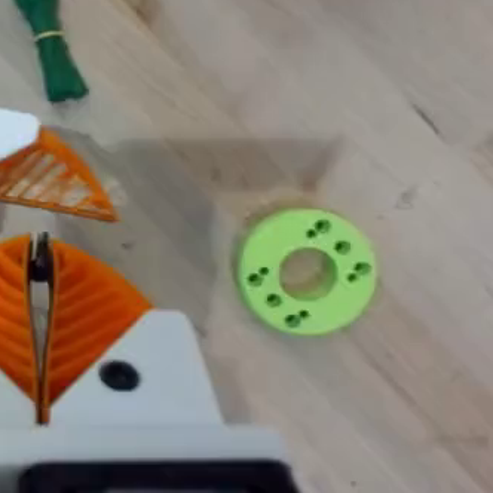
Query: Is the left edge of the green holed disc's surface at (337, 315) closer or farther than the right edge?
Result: Closer.
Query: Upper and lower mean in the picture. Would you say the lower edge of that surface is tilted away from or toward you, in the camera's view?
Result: Away.
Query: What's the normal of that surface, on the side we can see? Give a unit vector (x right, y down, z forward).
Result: x=0.21, y=0.21, z=-0.95
